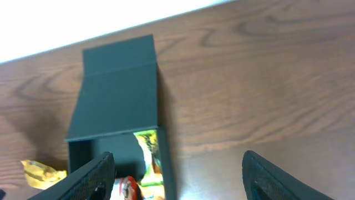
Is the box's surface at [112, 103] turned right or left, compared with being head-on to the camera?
Left.
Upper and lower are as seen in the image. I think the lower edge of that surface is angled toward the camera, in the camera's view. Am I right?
Yes.
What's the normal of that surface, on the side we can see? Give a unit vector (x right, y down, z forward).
(-0.18, -0.56, -0.81)
